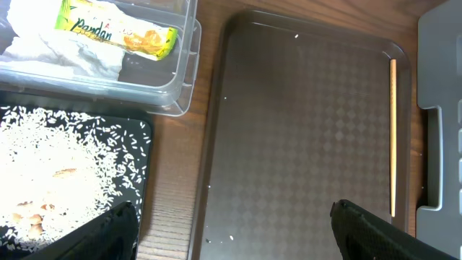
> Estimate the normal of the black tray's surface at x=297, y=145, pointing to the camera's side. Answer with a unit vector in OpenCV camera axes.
x=0.15, y=-0.12, z=-0.98
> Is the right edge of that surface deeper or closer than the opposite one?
Deeper
